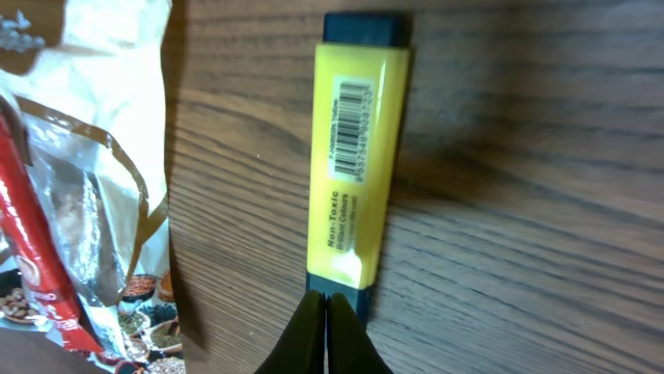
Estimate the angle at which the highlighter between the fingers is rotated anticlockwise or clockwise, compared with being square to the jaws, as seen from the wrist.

Clockwise by 4 degrees

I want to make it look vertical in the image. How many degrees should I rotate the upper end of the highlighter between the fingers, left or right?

Turn it left by 6 degrees

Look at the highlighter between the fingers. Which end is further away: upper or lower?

Lower

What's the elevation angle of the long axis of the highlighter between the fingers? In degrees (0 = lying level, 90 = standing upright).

2 degrees

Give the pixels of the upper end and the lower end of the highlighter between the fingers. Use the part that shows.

(369, 12) and (334, 320)

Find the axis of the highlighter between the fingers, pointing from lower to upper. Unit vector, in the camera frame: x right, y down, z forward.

x=0.08, y=-0.92, z=-0.39

